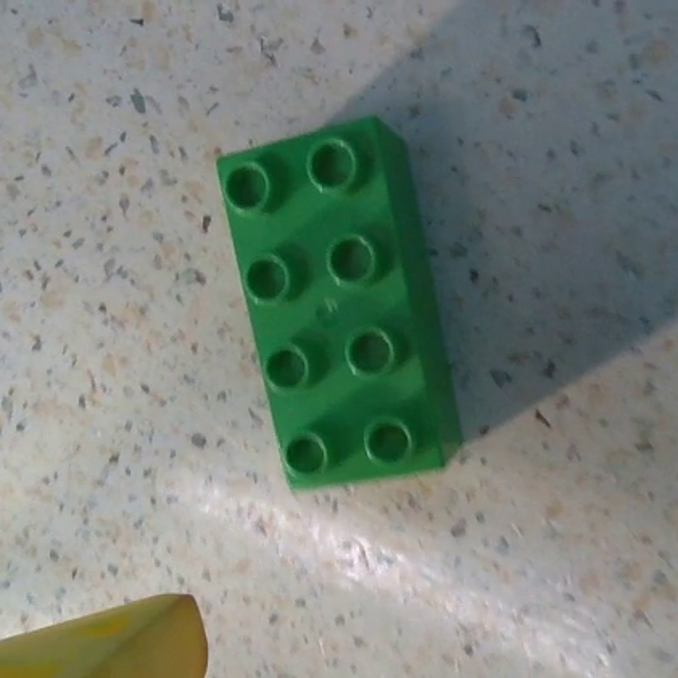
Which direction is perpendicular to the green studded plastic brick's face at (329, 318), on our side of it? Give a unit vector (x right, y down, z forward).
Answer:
(-0.37, 0.06, -0.93)
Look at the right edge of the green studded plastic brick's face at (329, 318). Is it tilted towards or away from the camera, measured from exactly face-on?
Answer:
towards
